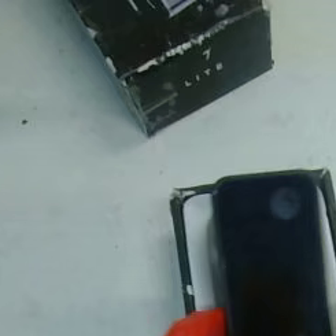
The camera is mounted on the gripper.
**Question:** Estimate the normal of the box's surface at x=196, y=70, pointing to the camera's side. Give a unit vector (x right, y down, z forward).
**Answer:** (0.45, 0.67, -0.60)

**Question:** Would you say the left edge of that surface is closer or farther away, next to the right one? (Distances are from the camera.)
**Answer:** closer

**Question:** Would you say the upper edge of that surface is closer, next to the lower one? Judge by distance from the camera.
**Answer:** yes

